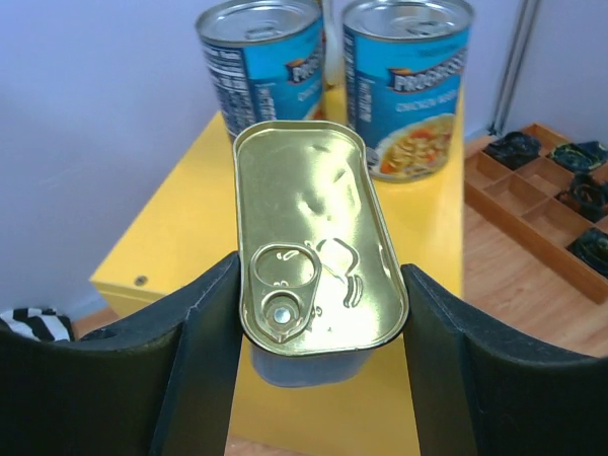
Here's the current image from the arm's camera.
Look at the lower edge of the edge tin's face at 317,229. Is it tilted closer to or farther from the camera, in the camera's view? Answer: Closer to the camera
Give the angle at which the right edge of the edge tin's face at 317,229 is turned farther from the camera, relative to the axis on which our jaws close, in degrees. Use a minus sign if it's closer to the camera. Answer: 3
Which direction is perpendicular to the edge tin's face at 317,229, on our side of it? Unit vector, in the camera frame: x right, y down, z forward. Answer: [0.02, -0.59, -0.81]
